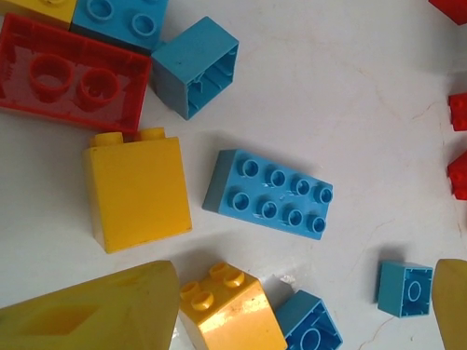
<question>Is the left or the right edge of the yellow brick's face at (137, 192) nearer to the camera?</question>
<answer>Left</answer>
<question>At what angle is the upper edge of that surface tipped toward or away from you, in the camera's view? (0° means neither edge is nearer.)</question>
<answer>3° toward</answer>
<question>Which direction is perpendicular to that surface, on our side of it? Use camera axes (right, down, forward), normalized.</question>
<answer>x=0.43, y=0.01, z=-0.90</answer>
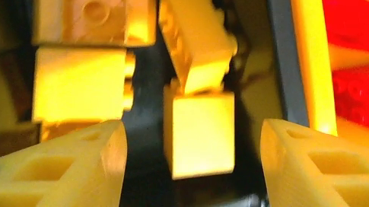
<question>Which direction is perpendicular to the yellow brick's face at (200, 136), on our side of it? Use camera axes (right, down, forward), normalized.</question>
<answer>x=0.19, y=0.26, z=-0.95</answer>
